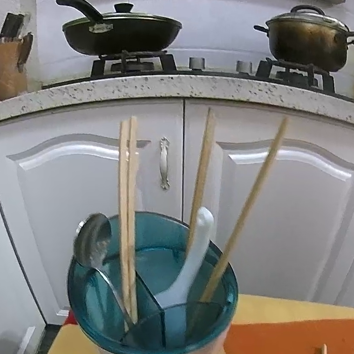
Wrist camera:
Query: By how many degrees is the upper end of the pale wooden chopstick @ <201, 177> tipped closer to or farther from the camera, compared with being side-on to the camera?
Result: Farther from the camera by 5°
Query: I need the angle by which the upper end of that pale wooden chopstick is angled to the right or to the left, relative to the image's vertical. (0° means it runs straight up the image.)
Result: To the right by 10°
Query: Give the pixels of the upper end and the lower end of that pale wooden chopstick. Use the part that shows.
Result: <213, 108> and <188, 246>
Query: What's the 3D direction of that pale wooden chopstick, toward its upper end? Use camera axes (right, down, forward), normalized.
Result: x=0.17, y=-0.98, z=0.07
